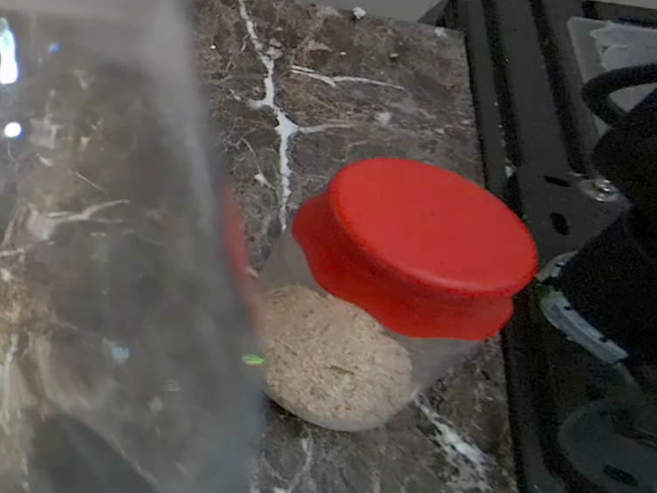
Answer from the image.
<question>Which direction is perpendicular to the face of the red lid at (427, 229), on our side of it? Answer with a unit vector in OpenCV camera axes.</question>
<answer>x=0.37, y=-0.59, z=-0.72</answer>
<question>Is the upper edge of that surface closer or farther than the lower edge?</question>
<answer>Farther.</answer>
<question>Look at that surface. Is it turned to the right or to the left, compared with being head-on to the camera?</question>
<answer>To the right.</answer>
